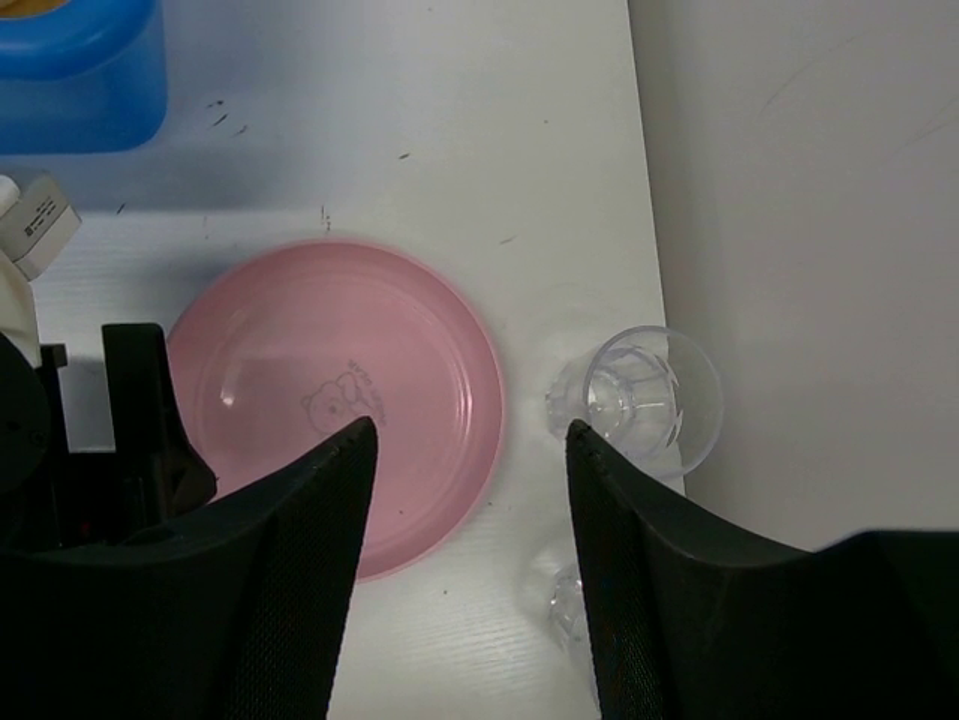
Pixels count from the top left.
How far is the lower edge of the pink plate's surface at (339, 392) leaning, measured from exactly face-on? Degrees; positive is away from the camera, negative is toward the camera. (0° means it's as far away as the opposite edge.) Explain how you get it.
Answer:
Normal (right, down, forward): x=0.21, y=-0.09, z=-0.97
Result: -2
